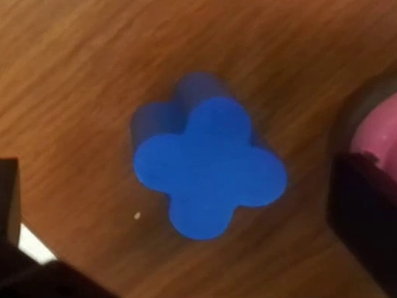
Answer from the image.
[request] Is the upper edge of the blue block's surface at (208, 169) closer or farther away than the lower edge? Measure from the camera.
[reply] Closer.
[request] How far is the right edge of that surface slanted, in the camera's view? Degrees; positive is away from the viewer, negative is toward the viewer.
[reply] 6
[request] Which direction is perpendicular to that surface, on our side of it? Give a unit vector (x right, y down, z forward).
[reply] x=0.09, y=0.32, z=-0.94
